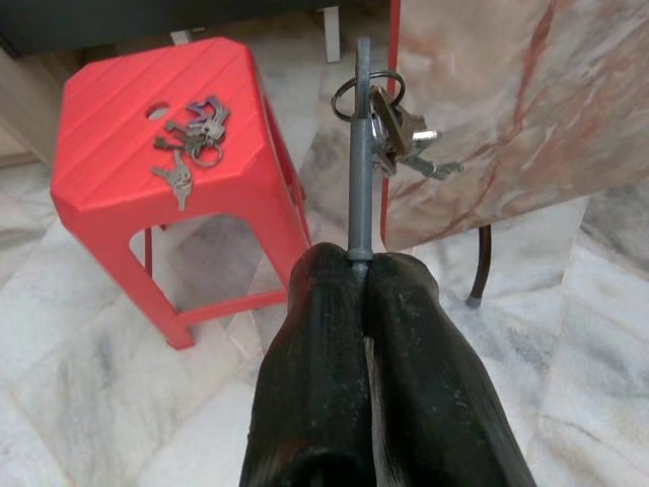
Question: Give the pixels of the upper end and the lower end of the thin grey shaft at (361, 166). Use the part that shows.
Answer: (363, 38) and (358, 282)

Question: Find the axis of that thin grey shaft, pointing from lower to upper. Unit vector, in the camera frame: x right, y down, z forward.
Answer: [0.05, -0.92, 0.38]

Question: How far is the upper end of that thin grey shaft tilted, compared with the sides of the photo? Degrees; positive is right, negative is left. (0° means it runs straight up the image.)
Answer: 1

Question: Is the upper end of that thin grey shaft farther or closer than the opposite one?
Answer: Farther

